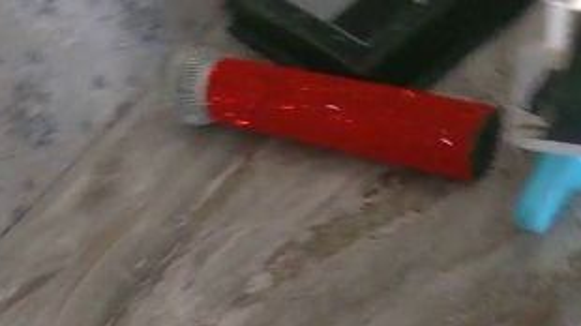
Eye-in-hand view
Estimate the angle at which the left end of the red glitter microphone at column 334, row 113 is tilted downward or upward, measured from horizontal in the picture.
13° up.
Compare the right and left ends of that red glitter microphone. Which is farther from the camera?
Left.
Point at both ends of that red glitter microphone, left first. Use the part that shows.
column 171, row 76 and column 495, row 151
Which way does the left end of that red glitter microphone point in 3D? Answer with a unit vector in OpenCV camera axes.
x=-0.83, y=-0.22, z=0.52
